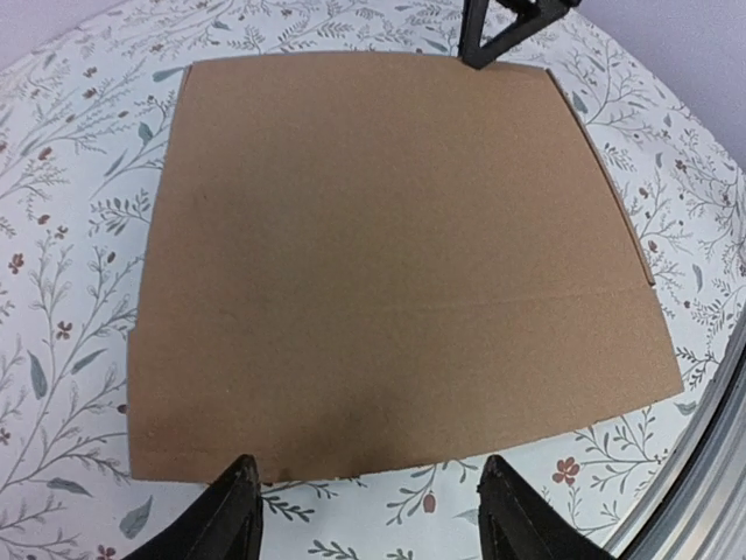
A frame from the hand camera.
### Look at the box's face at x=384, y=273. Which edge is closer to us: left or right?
Left

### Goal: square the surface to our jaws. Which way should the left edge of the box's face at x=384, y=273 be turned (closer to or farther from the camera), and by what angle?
Turn it 6 degrees farther from the camera

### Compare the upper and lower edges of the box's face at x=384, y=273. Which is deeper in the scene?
Upper

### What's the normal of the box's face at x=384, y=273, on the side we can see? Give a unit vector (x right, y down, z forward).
(0.12, -0.41, -0.90)

